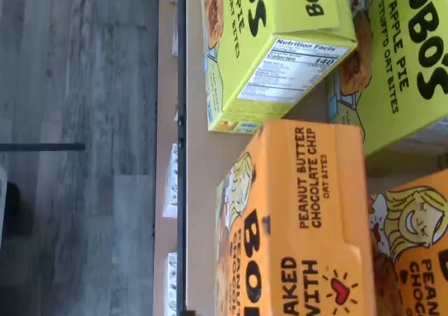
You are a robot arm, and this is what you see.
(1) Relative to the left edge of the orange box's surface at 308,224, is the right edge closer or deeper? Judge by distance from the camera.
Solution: deeper
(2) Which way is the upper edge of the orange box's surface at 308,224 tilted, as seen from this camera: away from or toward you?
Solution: away from me
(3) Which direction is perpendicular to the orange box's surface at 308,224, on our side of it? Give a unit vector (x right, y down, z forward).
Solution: x=0.11, y=-0.29, z=-0.95
